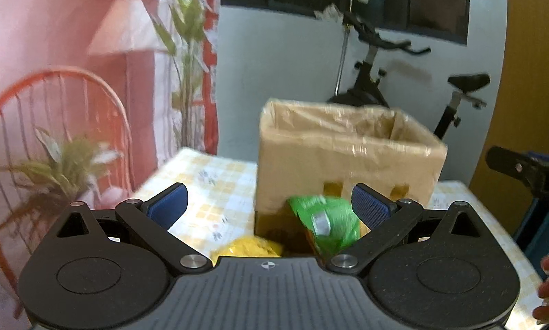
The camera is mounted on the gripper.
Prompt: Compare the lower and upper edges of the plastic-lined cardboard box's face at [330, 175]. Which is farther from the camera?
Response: the lower edge

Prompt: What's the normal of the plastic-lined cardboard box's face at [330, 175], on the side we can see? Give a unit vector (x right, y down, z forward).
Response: x=-0.06, y=0.47, z=-0.88

